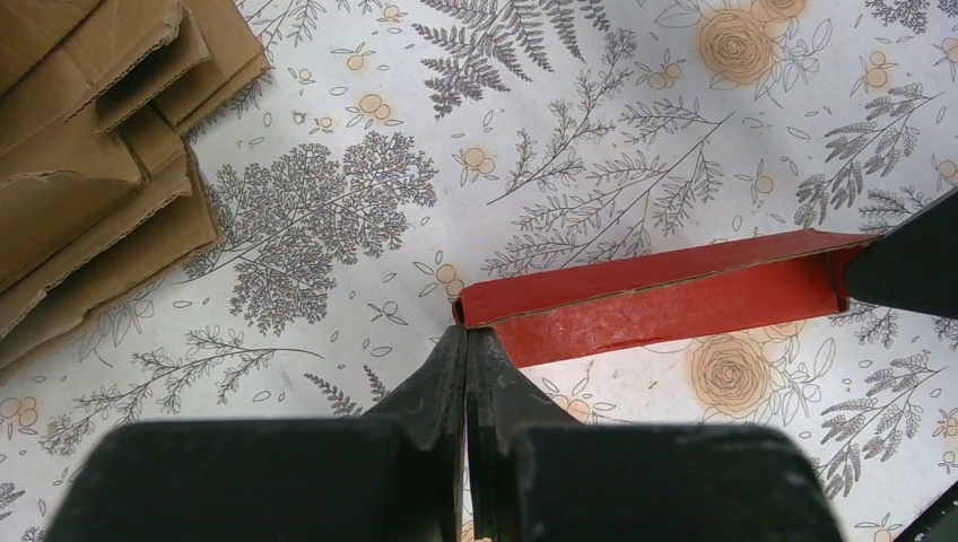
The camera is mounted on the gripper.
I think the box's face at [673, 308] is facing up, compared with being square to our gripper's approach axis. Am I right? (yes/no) Yes.
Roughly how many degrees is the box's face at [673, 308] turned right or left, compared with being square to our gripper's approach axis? Right by 4°.
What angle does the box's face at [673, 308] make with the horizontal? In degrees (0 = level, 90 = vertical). 23°.
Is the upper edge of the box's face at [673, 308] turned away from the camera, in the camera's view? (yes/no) No.
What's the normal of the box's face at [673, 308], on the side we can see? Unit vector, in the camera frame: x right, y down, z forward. x=0.05, y=0.26, z=-0.96
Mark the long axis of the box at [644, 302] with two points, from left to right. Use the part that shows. [457, 334] and [880, 262]
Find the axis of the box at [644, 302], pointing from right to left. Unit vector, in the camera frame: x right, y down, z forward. x=-0.99, y=0.16, z=-0.02
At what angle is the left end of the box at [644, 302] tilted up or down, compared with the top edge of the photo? Down by 10°.
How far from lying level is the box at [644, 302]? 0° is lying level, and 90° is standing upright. 1°.
